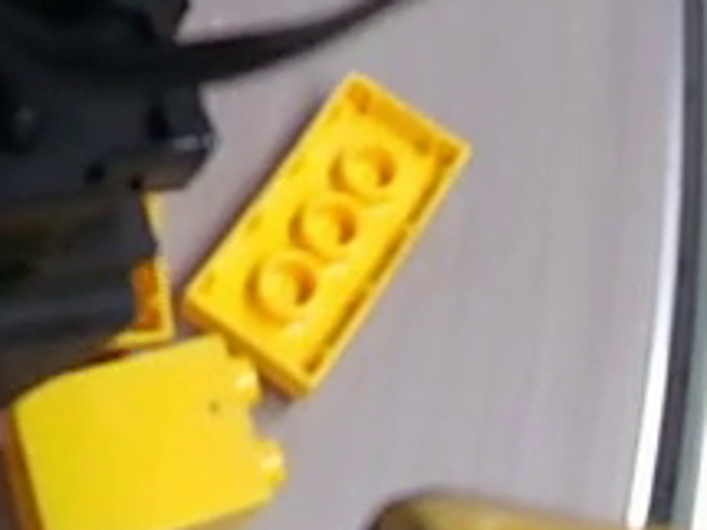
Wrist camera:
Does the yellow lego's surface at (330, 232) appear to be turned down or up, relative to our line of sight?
Up
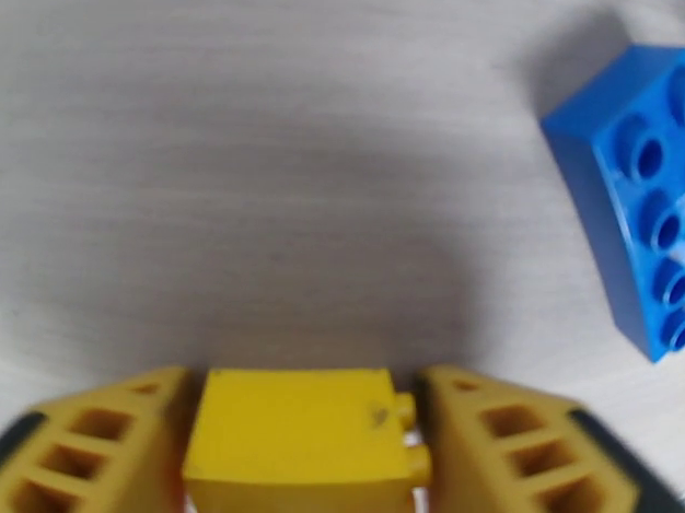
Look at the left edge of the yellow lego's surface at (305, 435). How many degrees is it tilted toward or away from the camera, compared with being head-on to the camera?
Away by 2°
